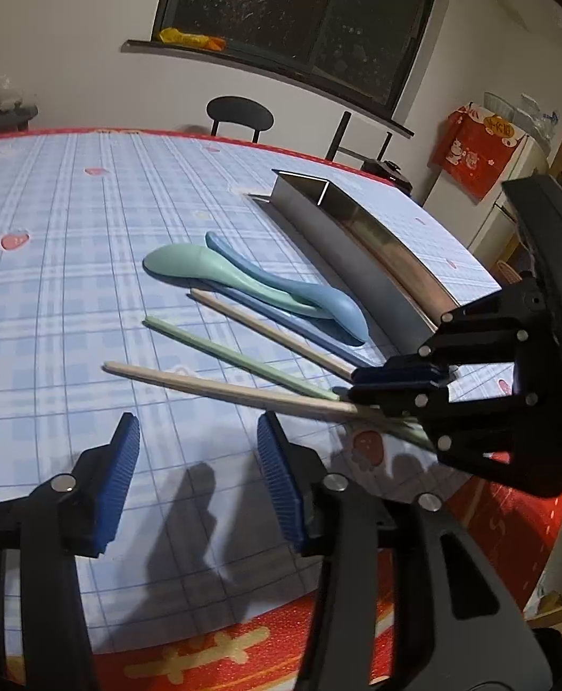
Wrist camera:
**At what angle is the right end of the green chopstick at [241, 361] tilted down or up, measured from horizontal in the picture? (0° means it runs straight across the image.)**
23 degrees down

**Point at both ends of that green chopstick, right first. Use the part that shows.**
[338, 402] and [143, 319]

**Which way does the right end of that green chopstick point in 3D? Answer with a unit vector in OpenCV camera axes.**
[0.91, 0.39, 0.15]

